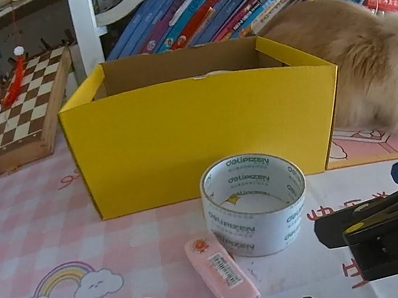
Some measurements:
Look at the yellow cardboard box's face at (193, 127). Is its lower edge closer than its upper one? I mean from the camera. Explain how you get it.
Normal (right, down, forward): [0.16, 0.48, -0.86]
Result: nope

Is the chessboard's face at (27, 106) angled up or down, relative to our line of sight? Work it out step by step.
Normal (right, down, forward): [-0.06, -0.58, -0.81]
Result: up

